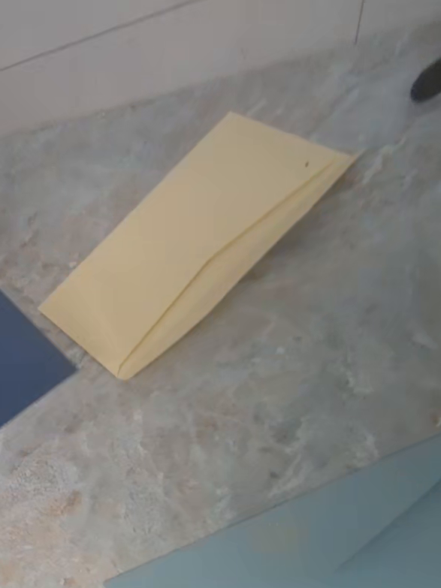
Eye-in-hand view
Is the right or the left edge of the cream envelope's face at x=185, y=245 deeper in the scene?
left
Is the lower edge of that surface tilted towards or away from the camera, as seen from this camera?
towards
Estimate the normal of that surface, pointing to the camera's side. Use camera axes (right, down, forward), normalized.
[-0.08, -0.58, -0.81]
